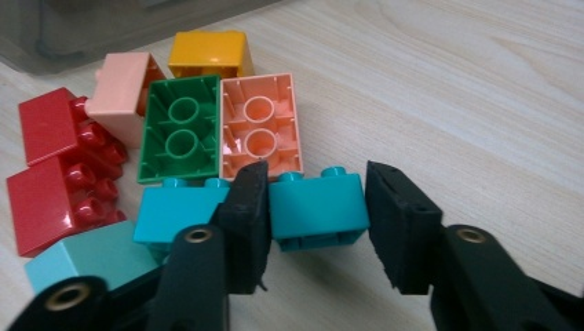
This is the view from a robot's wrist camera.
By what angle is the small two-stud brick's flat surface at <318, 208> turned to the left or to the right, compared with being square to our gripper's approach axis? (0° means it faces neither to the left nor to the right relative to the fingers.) Left by 1 deg.
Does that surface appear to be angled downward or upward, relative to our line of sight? Up.
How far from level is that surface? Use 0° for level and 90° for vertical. 3 deg.
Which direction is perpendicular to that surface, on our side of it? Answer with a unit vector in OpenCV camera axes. [-0.01, -0.35, -0.93]
